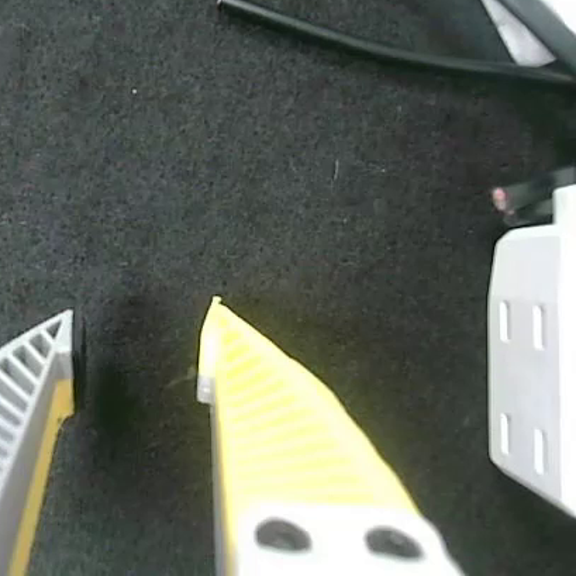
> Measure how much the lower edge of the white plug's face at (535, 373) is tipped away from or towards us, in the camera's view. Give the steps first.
Normal (right, down, forward): [-0.98, -0.06, -0.19]
Result: 3° towards us.
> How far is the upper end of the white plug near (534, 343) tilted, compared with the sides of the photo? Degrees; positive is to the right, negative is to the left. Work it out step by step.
Ends: upper (533, 187); lower (532, 507)
Result: 0
